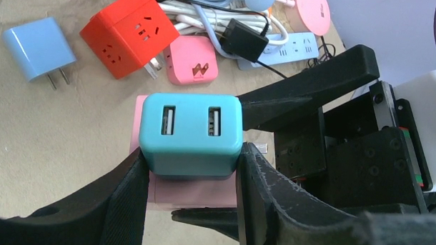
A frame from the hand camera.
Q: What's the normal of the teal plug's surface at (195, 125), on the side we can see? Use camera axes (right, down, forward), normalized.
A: [0.01, -0.34, -0.94]
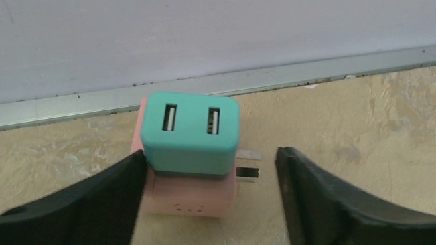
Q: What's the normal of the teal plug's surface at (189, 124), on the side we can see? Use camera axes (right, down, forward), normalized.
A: [0.16, -0.42, -0.89]
